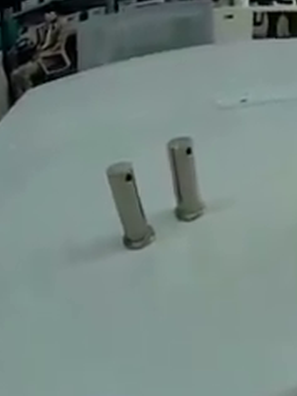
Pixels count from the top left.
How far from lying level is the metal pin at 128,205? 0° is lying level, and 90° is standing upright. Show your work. Ends: upper 117,163; lower 142,247
Axis, lower to upper (right, down, forward): x=-0.23, y=-0.83, z=-0.51
Up: x=-0.22, y=-0.83, z=-0.52
Result: 89°
